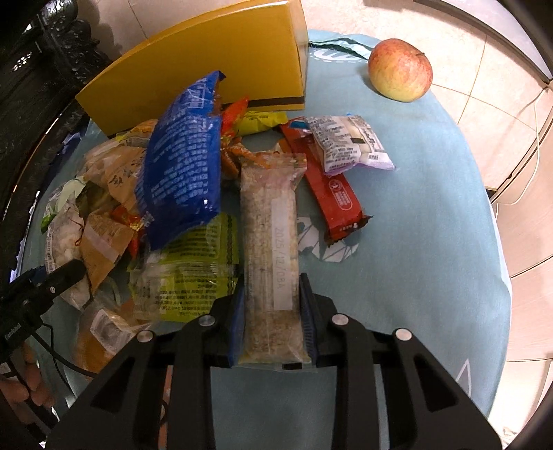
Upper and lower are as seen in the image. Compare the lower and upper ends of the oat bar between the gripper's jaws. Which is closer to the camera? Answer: Lower
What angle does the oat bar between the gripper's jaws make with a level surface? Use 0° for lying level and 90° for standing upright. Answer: 7 deg
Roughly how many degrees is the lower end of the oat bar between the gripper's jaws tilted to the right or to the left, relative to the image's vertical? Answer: Right by 1 deg
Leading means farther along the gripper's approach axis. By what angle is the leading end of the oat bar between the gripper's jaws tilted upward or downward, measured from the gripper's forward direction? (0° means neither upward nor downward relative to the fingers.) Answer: Up by 56 deg
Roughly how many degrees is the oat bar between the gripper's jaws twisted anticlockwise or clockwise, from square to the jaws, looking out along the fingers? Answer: Anticlockwise by 2 deg
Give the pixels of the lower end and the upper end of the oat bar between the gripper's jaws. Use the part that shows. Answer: [274, 365] and [269, 151]
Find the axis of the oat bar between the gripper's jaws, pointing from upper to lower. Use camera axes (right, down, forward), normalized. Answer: x=0.03, y=0.94, z=-0.33
